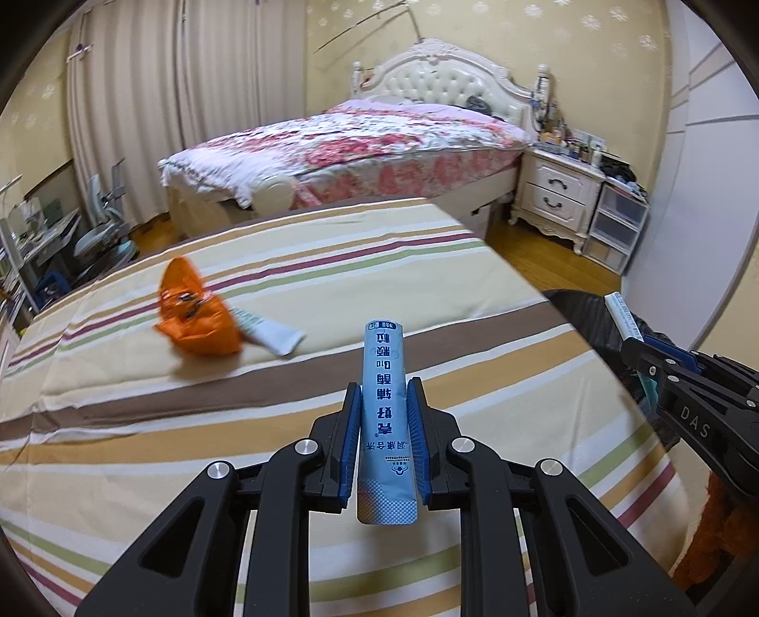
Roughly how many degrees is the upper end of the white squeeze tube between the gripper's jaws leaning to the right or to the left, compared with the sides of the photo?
0°

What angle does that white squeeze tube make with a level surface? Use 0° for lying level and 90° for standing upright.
11°

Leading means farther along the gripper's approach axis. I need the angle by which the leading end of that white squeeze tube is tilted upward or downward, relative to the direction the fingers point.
40° up

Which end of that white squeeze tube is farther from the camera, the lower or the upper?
upper

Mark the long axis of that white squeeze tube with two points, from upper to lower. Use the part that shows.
(384, 321) and (383, 524)

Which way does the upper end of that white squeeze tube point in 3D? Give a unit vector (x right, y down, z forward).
x=0.02, y=-0.80, z=0.60

